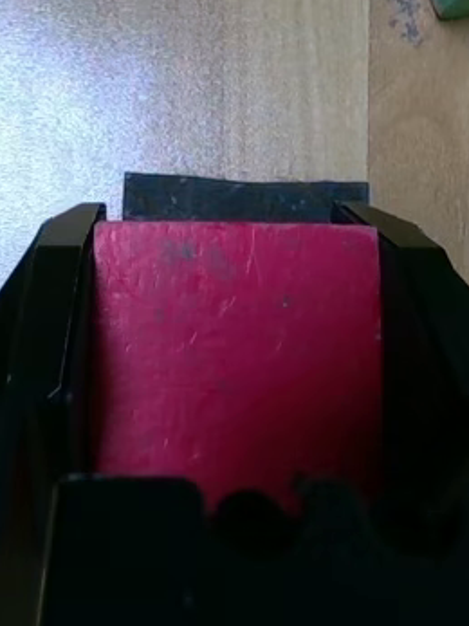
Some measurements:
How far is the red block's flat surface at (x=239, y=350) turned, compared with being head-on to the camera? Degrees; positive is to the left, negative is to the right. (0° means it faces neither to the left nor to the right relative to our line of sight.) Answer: -8
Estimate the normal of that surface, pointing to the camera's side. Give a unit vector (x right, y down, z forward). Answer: (0.13, -0.04, -0.99)
